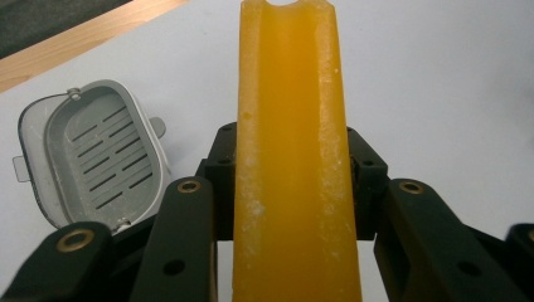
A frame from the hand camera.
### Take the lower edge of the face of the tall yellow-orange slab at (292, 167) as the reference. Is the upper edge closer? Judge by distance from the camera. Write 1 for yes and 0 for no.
0

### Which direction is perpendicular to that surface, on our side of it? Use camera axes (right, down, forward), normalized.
(0.00, -0.28, -0.96)

